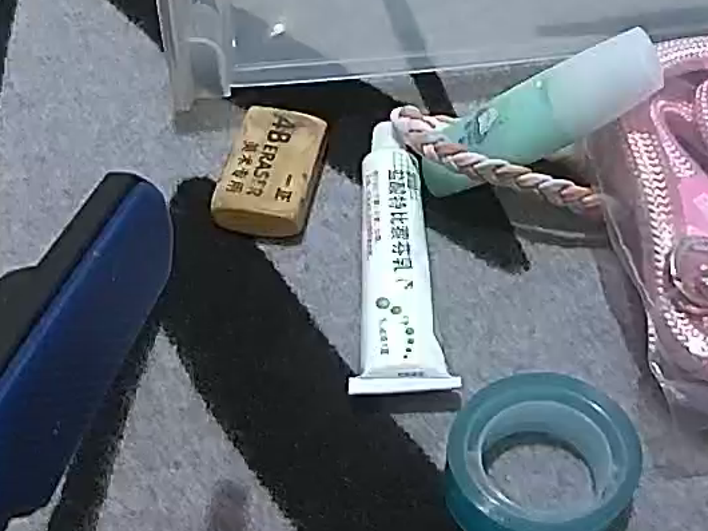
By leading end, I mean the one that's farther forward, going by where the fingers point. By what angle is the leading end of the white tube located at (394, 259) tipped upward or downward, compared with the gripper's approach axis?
21° up

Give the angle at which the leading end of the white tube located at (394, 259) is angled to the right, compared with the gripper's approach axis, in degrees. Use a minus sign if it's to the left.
-8

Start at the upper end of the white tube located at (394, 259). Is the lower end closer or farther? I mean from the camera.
closer

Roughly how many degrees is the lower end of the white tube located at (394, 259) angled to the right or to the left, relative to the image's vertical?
4° right

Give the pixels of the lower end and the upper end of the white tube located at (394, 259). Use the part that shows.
(404, 394) and (386, 122)

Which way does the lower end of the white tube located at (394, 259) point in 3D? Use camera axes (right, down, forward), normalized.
(0.01, 0.85, -0.53)

